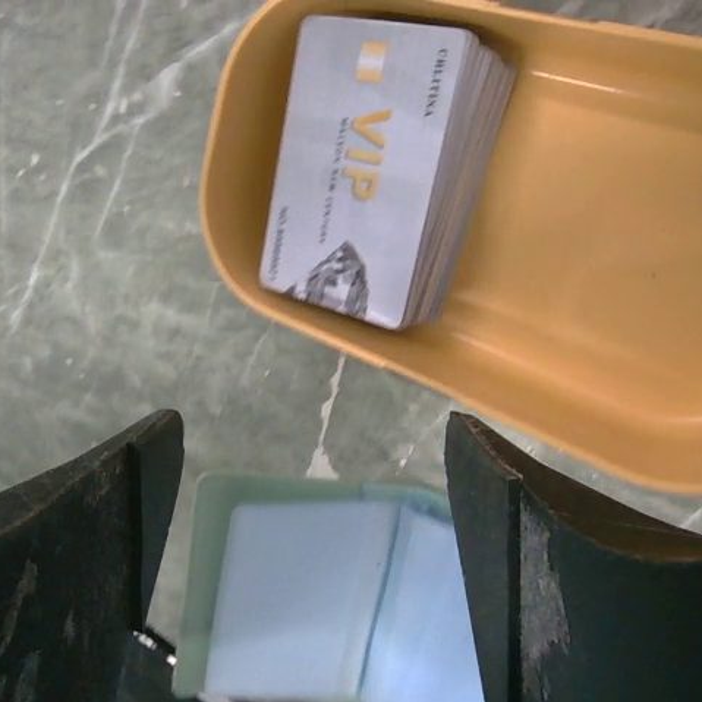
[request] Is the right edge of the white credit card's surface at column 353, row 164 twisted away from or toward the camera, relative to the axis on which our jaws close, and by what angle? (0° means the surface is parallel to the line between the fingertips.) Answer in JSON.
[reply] {"direction": "toward", "degrees": 27}
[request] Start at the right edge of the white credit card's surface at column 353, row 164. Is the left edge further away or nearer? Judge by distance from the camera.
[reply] further away
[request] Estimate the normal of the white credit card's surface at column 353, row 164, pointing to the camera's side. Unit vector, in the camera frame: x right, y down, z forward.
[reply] (-0.45, 0.17, -0.88)
